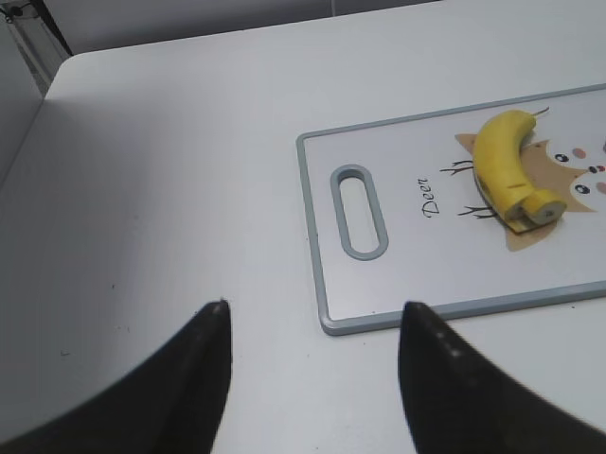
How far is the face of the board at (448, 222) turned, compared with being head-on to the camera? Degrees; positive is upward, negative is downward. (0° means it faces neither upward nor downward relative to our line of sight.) 37
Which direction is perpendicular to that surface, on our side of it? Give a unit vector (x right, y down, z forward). [-0.12, -0.59, -0.80]
